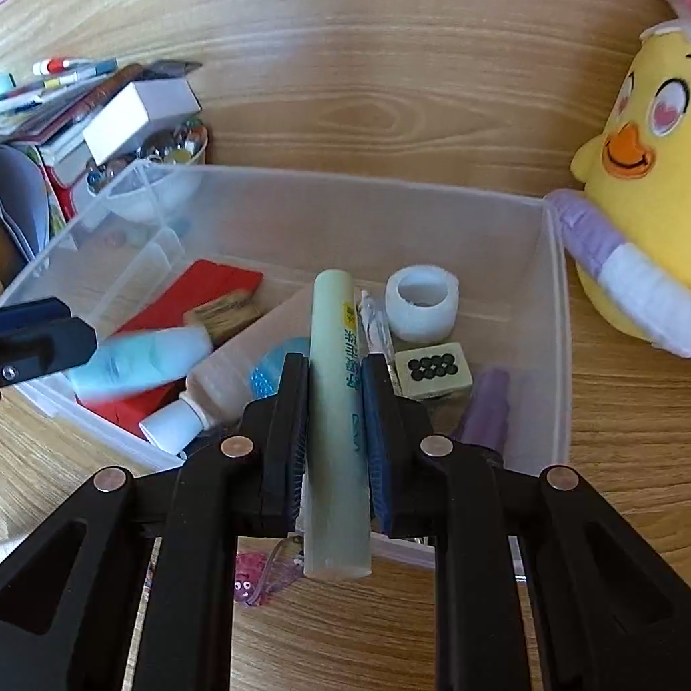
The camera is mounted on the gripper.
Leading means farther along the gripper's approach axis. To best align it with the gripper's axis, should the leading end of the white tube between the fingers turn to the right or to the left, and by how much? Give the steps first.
Ends: upper (333,270); lower (338,579)
Axis, lower to upper (right, down, forward): x=-0.03, y=-0.87, z=0.49
Fingers: x=-0.04, y=-0.43, z=0.90
Result: turn it right by 1 degree
